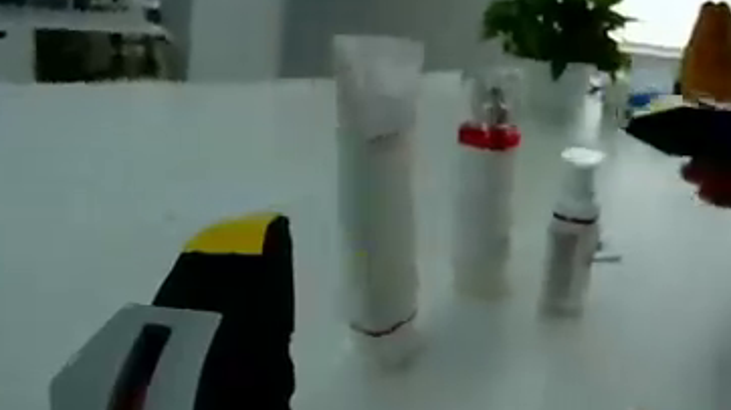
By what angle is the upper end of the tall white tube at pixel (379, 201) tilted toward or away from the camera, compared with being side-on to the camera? Toward by 28 degrees
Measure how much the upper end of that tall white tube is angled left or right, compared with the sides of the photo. Left by 2 degrees
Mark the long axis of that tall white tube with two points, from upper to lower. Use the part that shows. (381, 38) and (391, 362)
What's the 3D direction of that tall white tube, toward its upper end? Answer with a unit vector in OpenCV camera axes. (-0.01, -0.91, -0.42)
